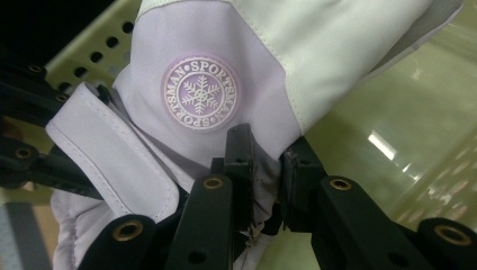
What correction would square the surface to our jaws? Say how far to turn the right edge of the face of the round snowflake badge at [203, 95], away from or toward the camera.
turn it 3° toward the camera
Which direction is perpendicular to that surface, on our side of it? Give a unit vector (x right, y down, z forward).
[0.06, 0.28, -0.96]
